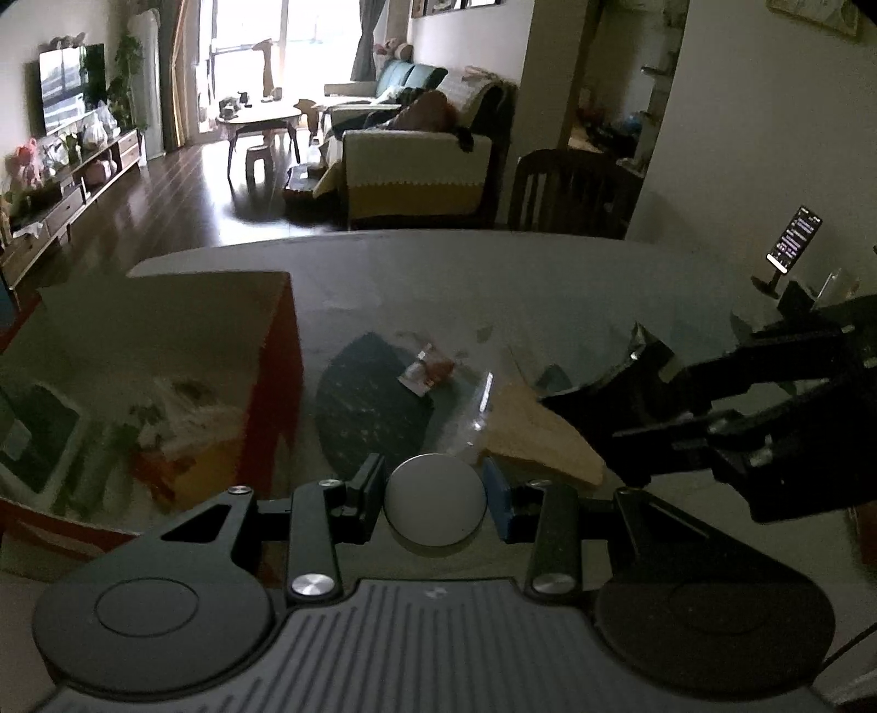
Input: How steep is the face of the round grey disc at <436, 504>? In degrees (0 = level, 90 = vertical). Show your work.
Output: Normal (right, down, forward): [0.01, -0.58, -0.81]
Up: [0.12, -0.73, -0.68]
Result: 13 degrees
